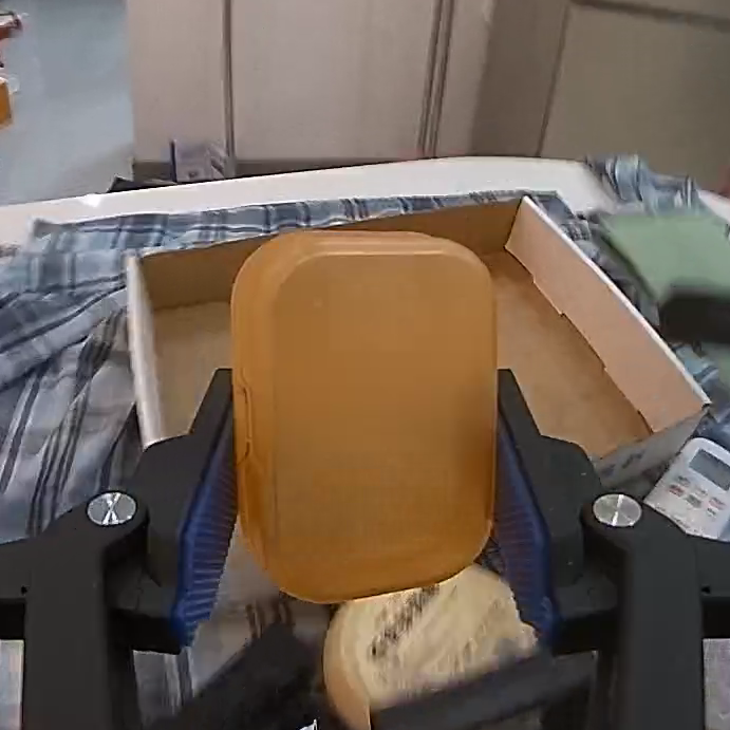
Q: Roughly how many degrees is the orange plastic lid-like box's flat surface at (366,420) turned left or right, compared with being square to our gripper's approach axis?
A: Right by 11°
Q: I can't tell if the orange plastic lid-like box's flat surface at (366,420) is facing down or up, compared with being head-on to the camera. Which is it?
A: Down
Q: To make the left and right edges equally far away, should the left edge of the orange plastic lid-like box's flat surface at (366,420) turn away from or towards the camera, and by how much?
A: Turn it away from the camera by 12°
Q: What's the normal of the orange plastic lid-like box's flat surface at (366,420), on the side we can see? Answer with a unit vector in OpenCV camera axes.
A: (0.19, 0.11, -0.97)
